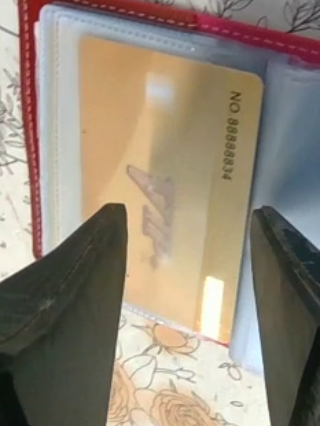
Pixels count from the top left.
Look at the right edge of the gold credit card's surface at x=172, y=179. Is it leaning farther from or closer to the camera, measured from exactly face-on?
closer to the camera
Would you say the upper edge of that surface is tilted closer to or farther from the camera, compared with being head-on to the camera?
closer to the camera
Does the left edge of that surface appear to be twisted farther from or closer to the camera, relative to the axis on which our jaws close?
farther from the camera
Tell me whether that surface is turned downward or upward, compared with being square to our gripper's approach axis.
upward
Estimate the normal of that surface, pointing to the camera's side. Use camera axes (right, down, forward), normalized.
x=-0.46, y=0.46, z=-0.76
